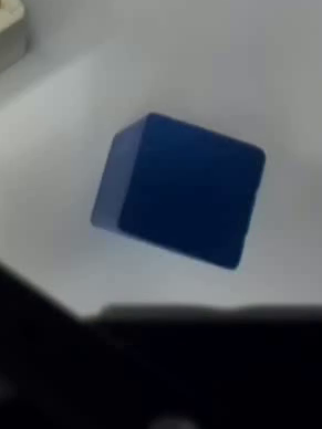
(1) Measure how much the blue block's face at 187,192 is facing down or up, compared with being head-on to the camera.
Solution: 0°
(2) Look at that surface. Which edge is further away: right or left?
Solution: the right edge
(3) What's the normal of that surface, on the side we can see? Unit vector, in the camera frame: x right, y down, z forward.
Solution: (0.13, 0.03, -0.99)
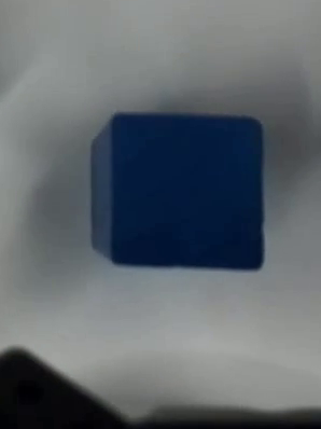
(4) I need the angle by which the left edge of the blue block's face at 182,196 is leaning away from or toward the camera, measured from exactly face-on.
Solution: toward the camera by 7°
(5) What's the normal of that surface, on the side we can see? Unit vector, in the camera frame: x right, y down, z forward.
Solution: (0.09, 0.04, -0.99)
